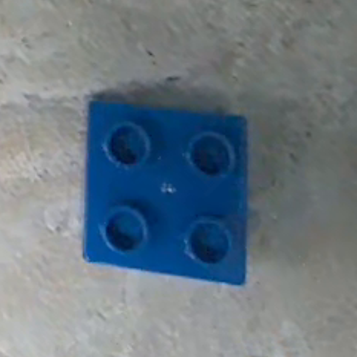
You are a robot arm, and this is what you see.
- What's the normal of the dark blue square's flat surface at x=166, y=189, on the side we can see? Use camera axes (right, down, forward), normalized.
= [0.14, 0.11, -0.98]
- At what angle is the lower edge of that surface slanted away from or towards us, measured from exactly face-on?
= 7 deg away
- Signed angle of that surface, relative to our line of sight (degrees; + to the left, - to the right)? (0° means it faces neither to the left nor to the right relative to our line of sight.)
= -8
